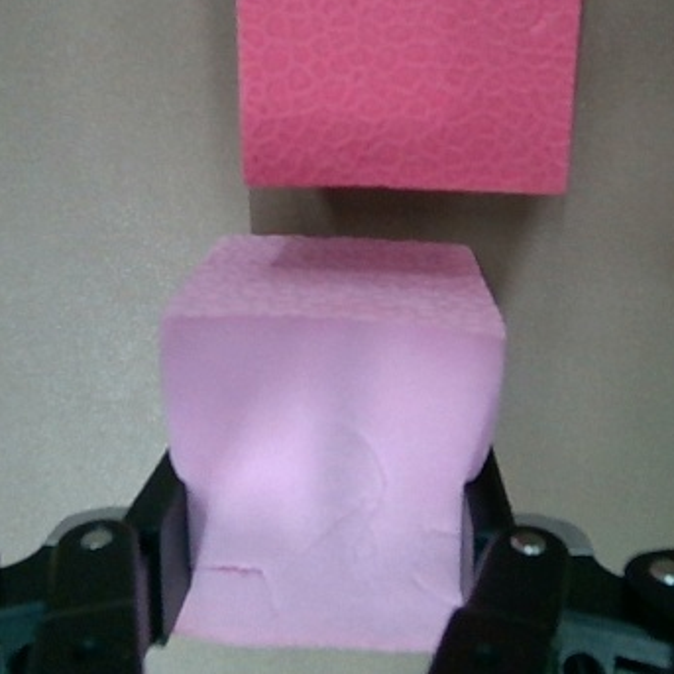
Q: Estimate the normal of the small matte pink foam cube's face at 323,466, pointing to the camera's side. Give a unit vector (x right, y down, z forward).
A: [-0.04, 0.36, -0.93]
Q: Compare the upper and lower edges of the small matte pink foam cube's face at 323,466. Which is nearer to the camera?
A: Upper
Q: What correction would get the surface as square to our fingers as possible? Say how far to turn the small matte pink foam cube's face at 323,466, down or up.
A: Turn it 7 degrees up
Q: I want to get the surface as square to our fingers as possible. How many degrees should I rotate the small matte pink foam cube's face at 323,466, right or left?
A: Turn it 1 degree left
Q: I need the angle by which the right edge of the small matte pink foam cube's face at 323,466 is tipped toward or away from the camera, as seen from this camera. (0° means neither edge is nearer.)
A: 4 degrees toward
